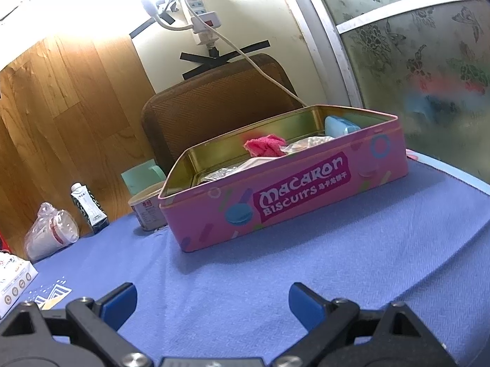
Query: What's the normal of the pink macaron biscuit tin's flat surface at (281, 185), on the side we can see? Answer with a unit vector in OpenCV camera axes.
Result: x=0.10, y=0.32, z=-0.94
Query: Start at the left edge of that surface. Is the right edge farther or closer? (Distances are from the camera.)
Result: farther
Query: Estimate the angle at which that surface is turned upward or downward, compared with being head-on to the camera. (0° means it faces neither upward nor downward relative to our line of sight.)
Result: 20 degrees downward
